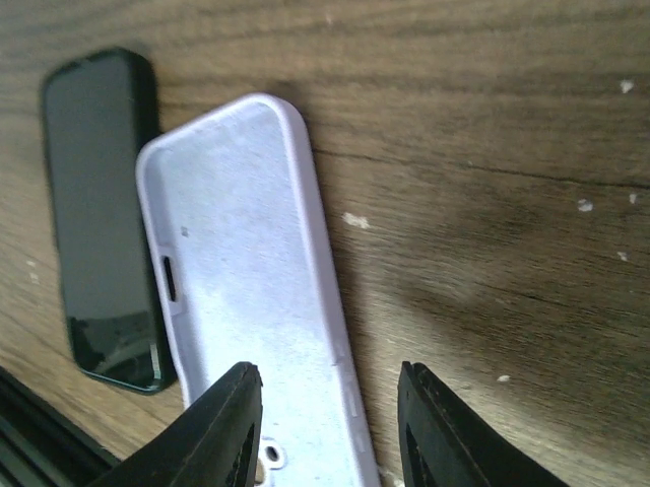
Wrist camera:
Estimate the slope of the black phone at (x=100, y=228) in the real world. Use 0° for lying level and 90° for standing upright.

0°

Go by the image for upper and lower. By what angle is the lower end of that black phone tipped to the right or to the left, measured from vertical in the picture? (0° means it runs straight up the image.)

to the right by 7°

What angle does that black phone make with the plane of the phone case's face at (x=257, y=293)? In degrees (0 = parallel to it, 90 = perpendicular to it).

0°

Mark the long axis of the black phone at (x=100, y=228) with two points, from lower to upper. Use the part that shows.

(x=122, y=399) and (x=79, y=43)

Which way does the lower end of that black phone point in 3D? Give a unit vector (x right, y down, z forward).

x=0.07, y=0.99, z=0.09

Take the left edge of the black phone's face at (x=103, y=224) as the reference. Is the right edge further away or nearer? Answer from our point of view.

nearer

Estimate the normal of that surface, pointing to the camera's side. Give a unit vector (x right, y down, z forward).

x=-0.49, y=0.11, z=-0.86

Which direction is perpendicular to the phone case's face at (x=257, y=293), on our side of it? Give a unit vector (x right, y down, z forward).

x=-0.53, y=0.12, z=-0.84

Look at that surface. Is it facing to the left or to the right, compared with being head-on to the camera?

to the left

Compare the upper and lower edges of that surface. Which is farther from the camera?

the lower edge

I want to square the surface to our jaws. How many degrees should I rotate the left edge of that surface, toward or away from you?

turn it toward me by 31°

